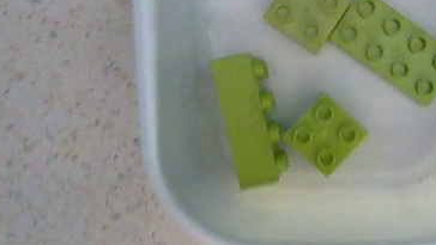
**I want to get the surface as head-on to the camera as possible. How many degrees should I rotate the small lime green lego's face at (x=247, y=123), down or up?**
Turn it up by 5°

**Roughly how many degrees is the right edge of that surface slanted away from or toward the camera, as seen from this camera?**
Toward by 10°

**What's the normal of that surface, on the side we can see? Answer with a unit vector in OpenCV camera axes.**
x=-0.23, y=0.08, z=-0.97

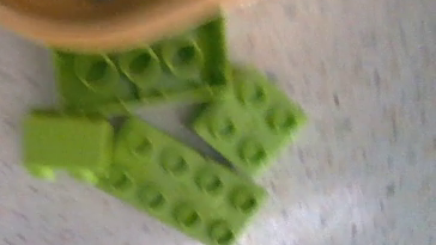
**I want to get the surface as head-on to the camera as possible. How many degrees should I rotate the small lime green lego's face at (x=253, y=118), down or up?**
Turn it up by 7°

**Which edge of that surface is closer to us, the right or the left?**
Left

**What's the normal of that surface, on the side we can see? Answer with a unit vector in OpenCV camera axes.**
x=0.28, y=0.13, z=-0.95

